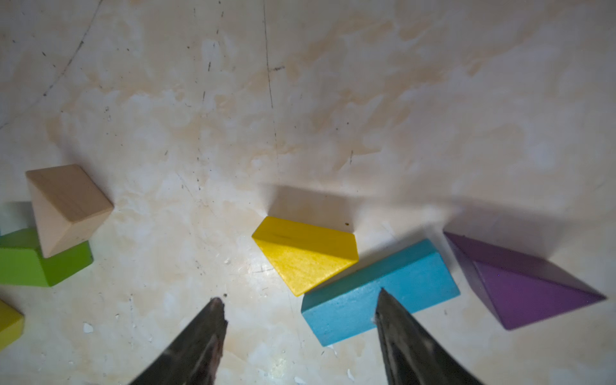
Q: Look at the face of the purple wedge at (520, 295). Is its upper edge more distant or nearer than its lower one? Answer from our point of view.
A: nearer
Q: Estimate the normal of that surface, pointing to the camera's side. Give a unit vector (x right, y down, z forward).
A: x=-0.13, y=0.24, z=-0.96
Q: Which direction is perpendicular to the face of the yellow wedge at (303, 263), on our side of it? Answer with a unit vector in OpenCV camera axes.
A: x=-0.12, y=0.26, z=-0.96
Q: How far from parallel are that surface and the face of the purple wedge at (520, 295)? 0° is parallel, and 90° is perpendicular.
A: 2 deg
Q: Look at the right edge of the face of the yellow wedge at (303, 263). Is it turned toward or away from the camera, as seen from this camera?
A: toward the camera
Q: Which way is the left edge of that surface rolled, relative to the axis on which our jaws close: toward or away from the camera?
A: away from the camera
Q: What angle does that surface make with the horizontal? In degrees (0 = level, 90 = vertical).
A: 1 deg
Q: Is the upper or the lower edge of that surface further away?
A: the lower edge
